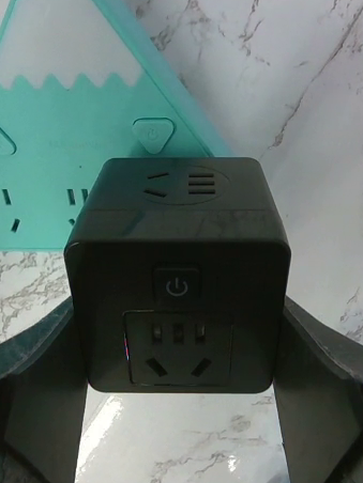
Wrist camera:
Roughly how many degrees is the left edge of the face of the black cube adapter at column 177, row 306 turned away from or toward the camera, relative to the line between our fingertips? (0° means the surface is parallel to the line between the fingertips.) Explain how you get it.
Normal (right, down, forward): (-0.02, 0.52, -0.86)
Line between the fingertips: (1.00, -0.01, -0.01)
Result: 1° away.
